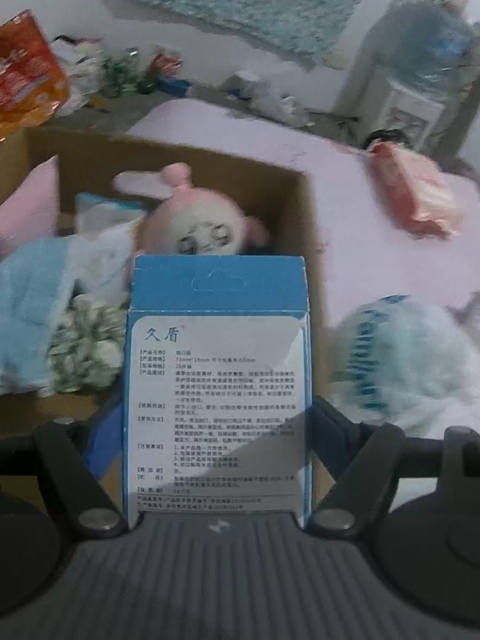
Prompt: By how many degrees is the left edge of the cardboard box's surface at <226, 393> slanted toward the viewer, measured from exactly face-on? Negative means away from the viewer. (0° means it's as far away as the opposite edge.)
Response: -1

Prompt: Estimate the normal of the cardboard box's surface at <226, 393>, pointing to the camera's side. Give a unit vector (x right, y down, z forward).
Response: x=0.01, y=-0.19, z=-0.98

